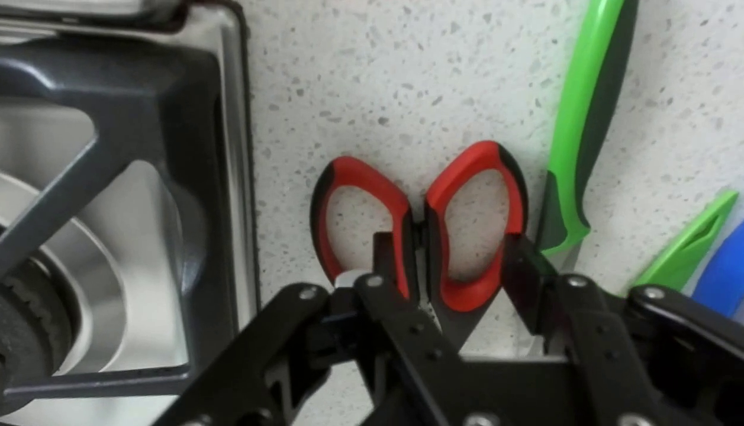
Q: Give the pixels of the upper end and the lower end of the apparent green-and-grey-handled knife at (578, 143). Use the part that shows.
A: (613, 0) and (548, 267)
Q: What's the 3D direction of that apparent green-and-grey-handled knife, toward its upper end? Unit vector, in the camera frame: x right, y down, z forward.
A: [-0.01, -0.86, -0.51]
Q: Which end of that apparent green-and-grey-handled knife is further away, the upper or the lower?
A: lower
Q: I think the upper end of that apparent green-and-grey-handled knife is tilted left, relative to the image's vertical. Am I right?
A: no
